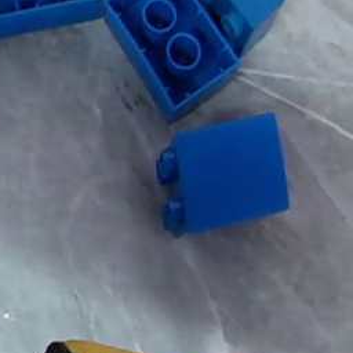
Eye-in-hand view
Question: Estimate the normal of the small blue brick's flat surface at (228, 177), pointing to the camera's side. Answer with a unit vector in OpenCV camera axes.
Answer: (0.12, -0.14, -0.98)

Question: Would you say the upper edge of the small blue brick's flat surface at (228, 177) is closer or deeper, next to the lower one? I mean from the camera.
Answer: deeper

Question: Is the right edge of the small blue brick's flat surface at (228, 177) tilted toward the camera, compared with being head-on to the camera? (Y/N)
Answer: N

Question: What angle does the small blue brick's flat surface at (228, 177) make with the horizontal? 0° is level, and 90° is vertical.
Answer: 0 degrees

